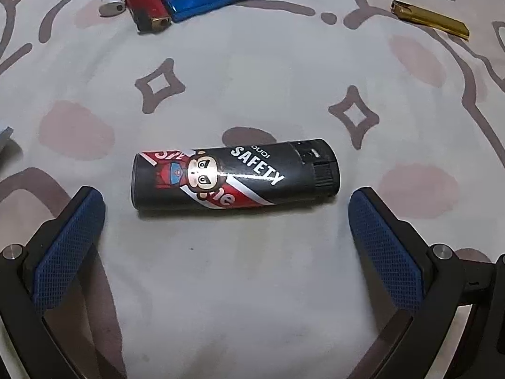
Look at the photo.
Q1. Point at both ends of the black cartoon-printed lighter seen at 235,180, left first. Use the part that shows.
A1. 130,187 and 339,166

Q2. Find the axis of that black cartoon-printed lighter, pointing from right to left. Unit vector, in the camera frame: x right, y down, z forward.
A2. [-0.99, 0.11, -0.09]

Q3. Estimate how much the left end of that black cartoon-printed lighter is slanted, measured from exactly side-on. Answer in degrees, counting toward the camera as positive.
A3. 2

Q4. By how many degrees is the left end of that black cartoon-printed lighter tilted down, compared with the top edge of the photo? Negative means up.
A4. 6

